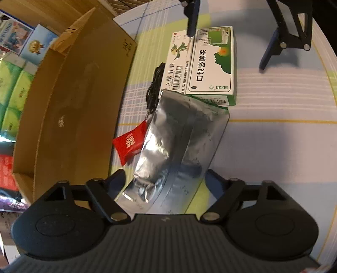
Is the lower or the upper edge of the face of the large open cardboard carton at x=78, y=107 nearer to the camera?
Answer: lower
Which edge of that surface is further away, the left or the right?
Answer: right
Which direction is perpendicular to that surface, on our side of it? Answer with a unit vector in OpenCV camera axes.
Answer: [0.90, -0.09, -0.43]
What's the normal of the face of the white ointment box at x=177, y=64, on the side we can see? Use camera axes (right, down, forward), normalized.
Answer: [-0.51, -0.20, -0.84]
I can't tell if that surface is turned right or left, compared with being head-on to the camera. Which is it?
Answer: left
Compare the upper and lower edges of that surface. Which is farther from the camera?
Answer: upper
